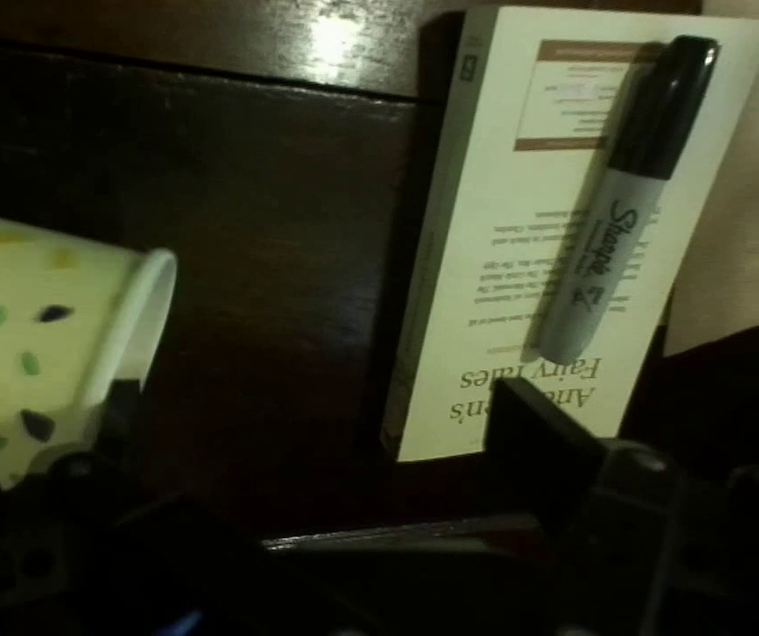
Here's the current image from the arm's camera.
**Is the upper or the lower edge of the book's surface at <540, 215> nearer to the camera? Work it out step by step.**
Normal (right, down, forward): [0.47, 0.43, -0.77]
Result: the upper edge

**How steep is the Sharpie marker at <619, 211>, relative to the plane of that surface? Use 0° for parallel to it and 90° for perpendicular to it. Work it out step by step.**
Ends: lower <552, 361>; upper <698, 36>
Axis, upper to lower (right, down, forward): [-0.27, 0.90, 0.35]
Other normal: [0.47, 0.43, -0.77]
Result: 1°

